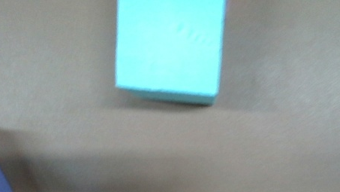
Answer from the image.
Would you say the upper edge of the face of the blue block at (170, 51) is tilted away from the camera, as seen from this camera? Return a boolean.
true
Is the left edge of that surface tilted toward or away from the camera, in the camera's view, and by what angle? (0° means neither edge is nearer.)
7 degrees away
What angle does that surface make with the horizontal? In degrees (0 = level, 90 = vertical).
1 degree
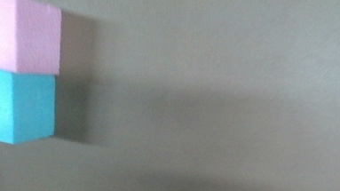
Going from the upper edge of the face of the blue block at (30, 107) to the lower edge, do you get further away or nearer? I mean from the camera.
further away
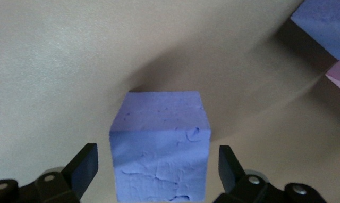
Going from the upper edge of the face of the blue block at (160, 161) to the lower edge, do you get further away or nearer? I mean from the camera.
further away
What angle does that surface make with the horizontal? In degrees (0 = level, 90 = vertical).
2 degrees
